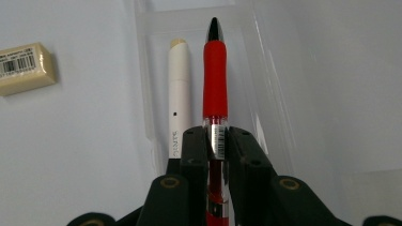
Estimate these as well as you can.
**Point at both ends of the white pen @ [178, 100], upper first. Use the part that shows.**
[179, 38] and [178, 158]

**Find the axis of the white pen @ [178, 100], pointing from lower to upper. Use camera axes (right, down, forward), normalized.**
(-0.01, -0.95, 0.31)

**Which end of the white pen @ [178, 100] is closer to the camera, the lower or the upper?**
The lower end

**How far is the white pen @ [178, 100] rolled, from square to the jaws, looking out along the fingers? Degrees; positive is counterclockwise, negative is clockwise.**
0

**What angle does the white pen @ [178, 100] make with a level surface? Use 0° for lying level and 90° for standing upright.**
1°

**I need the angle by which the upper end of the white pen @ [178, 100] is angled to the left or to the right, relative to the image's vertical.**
1° to the right

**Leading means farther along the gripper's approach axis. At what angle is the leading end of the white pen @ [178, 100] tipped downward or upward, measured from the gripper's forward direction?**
58° upward

